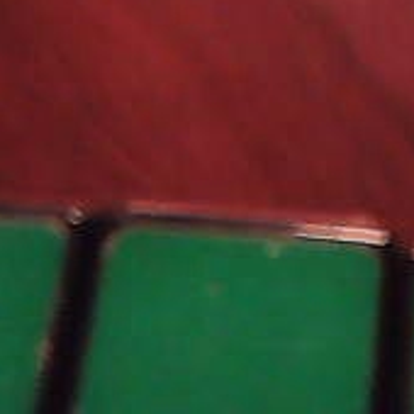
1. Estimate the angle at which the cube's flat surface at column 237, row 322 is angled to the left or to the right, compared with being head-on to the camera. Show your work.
Normal (right, down, forward): x=-0.07, y=-0.24, z=-0.97
Result: to the left by 3°
